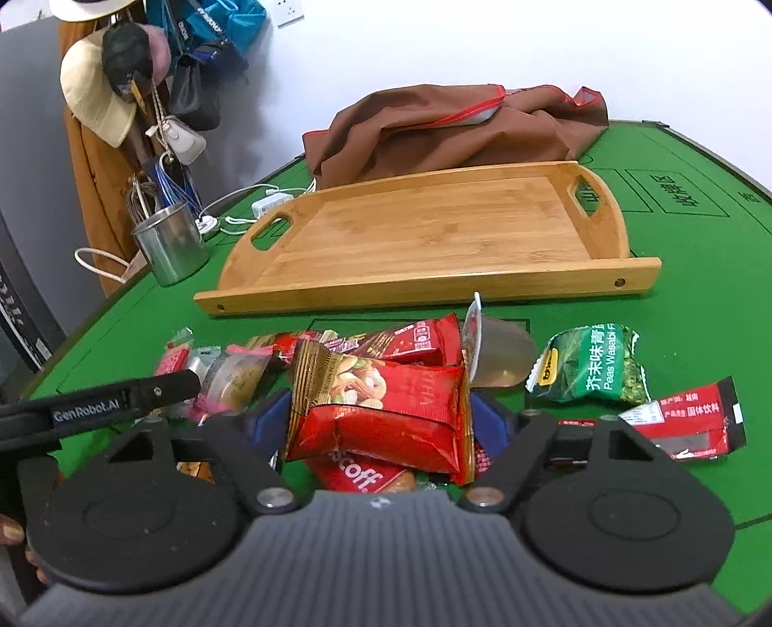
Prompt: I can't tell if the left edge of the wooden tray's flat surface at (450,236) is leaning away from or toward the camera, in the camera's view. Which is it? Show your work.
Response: Normal (right, down, forward): x=-0.23, y=-0.79, z=-0.57
Result: Away.

